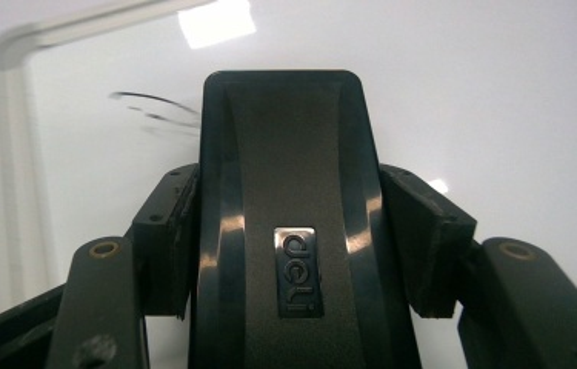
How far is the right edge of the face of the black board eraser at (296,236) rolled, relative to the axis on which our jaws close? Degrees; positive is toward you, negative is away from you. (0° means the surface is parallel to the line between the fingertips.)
0

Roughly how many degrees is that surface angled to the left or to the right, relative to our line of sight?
To the right by 8 degrees.

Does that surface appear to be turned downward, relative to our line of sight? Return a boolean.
False

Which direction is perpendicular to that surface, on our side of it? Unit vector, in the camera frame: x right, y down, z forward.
[0.10, -0.43, -0.90]

